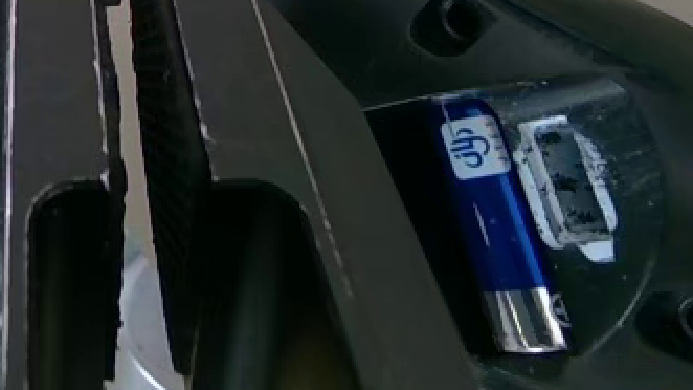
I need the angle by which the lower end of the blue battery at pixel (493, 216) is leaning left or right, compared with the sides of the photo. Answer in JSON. {"direction": "right", "degrees": 18}
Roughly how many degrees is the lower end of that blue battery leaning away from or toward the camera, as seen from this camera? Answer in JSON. {"direction": "away", "degrees": 9}
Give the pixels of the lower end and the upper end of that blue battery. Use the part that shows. (537, 353) and (455, 96)
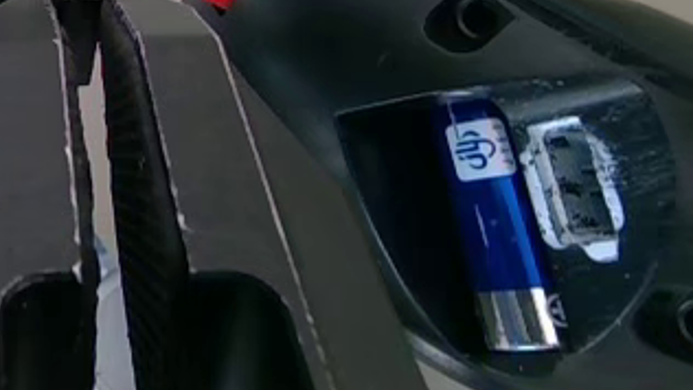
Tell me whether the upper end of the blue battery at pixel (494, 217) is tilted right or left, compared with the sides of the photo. Left.
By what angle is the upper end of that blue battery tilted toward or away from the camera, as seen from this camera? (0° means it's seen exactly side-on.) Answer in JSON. {"direction": "away", "degrees": 2}
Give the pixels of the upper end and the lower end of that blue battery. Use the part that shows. (463, 94) and (528, 350)
